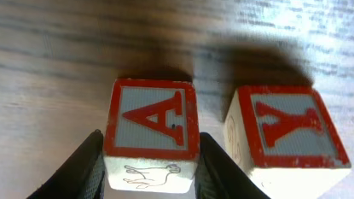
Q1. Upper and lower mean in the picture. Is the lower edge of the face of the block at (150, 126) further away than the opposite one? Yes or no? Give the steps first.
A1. Normal (right, down, forward): [0.11, -0.55, -0.83]
Result: no

